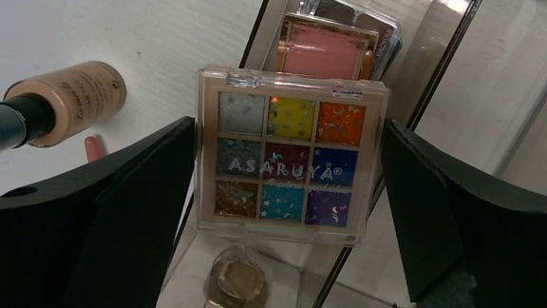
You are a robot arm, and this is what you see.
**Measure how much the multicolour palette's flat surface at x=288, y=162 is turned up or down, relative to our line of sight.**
24° down

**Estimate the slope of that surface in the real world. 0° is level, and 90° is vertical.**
7°

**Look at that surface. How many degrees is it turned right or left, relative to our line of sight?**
1° left

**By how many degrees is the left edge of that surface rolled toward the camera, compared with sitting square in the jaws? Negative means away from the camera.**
2

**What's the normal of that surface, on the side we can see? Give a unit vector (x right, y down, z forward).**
x=-0.05, y=0.39, z=-0.92

